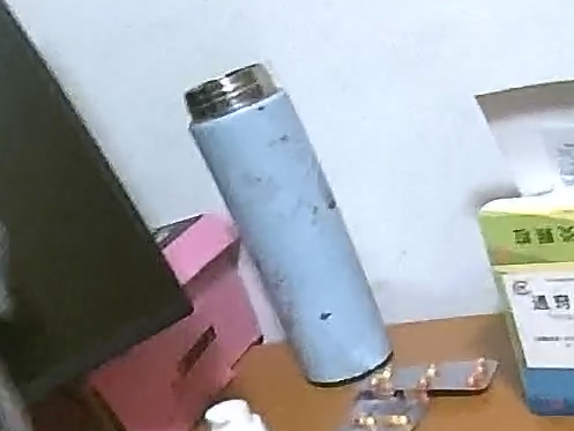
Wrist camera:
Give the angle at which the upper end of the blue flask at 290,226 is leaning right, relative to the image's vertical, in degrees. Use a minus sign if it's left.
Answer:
-23
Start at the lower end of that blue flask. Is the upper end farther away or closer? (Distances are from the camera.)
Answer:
closer
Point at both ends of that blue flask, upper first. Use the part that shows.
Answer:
221,74 and 353,382
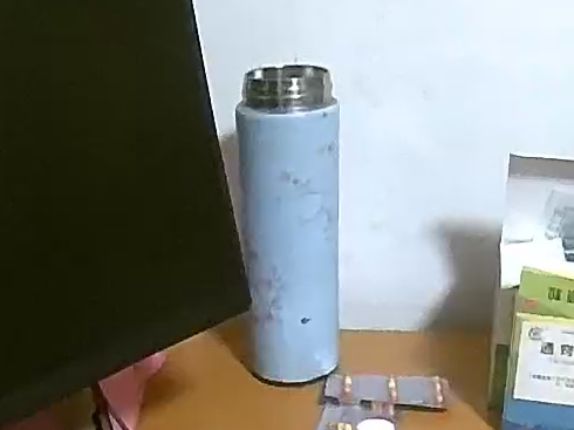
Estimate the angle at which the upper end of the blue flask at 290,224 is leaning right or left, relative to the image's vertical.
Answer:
left by 3°
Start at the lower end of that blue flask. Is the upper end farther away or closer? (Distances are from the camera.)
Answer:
closer
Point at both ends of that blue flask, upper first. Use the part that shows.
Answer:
283,64 and 299,385
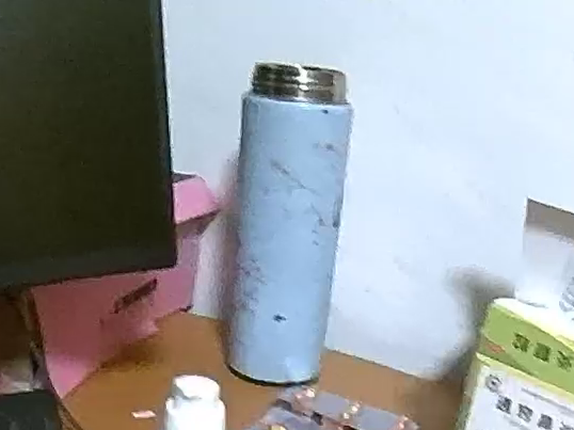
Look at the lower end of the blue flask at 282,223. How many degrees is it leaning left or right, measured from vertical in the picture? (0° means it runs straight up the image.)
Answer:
left by 4°
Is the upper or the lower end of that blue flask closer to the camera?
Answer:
upper
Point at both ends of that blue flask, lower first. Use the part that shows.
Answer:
268,385 and 293,63
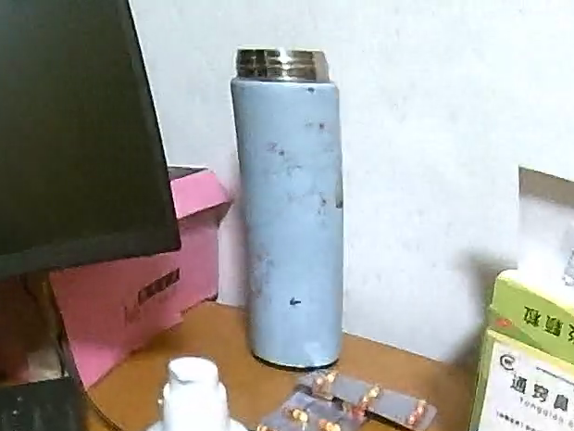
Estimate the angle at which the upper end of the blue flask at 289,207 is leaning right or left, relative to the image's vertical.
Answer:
left by 4°
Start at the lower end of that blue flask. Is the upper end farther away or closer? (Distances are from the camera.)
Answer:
closer
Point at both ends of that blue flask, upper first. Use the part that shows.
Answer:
270,48 and 295,370
